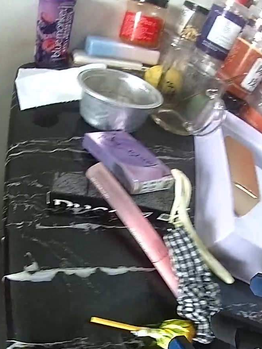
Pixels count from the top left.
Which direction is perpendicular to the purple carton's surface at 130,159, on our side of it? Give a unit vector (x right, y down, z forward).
(0.27, -0.80, -0.53)

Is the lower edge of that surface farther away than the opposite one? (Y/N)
N

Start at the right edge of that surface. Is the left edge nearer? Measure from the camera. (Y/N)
Y

